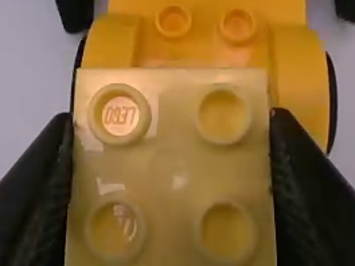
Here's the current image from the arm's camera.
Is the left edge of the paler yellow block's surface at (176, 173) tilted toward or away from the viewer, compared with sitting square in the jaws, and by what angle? away from the viewer by 1 degree
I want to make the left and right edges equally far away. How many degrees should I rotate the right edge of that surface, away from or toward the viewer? turn it away from the viewer by 1 degree
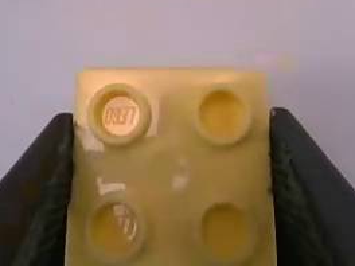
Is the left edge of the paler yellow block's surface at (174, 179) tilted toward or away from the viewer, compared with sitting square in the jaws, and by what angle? toward the viewer by 1 degree
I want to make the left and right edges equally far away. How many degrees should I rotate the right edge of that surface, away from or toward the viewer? 0 degrees
